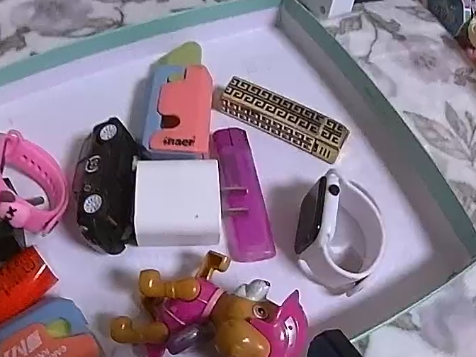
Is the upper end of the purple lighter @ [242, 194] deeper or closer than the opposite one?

deeper

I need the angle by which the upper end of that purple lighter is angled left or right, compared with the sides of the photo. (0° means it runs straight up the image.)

left by 11°

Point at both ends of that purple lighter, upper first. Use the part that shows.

[228, 126] and [254, 262]

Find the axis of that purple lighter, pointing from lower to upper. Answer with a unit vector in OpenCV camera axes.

[-0.17, -0.85, 0.49]

